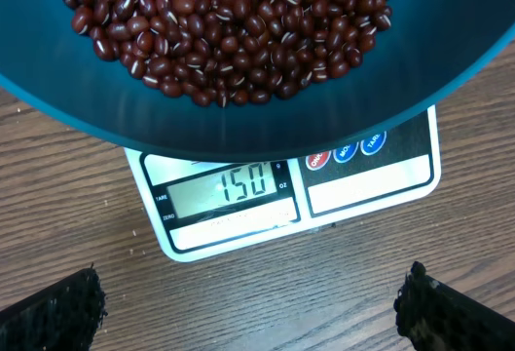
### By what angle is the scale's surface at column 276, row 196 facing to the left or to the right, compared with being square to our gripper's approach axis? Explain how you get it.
Normal (right, down, forward): [0.08, 0.24, -0.97]
Fingers: [0.01, -0.44, 0.90]
Result: 5 degrees right

